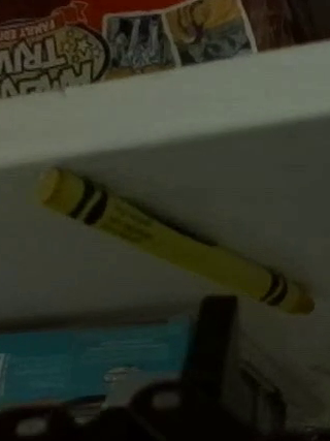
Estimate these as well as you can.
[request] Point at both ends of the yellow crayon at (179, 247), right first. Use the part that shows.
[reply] (312, 310) and (40, 181)
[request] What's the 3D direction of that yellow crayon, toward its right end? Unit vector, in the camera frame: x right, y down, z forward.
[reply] x=0.76, y=0.38, z=0.52
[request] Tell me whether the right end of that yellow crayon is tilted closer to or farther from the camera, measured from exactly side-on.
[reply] Farther
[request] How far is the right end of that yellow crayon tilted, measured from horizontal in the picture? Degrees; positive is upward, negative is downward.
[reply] -25
